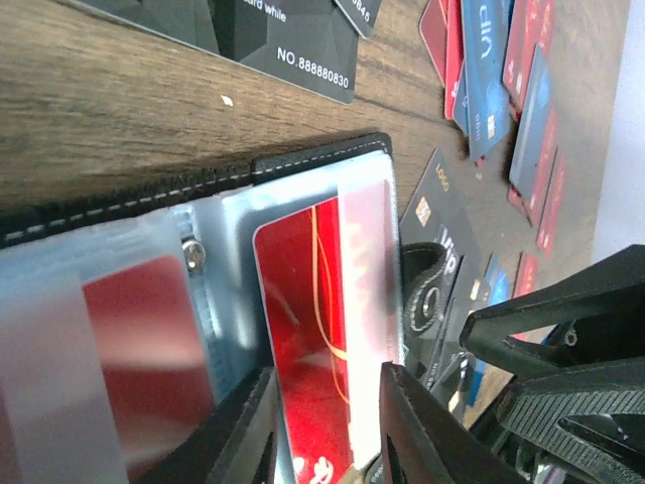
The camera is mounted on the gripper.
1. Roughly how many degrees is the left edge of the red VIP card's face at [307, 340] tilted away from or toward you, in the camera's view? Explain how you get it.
Normal (right, down, forward): x=0.72, y=0.13, z=-0.68
Result: toward me by 47°
